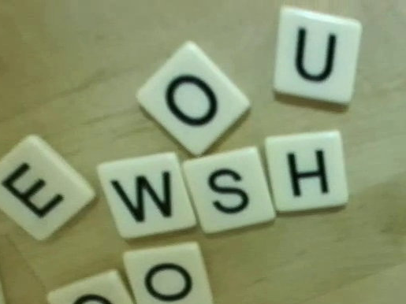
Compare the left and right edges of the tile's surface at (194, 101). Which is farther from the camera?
Left

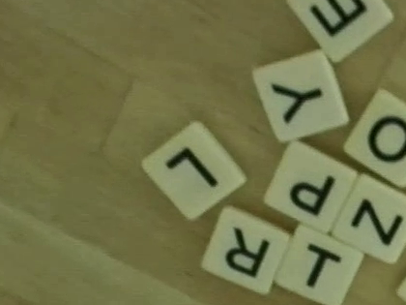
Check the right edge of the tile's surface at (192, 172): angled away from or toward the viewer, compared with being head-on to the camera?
Toward

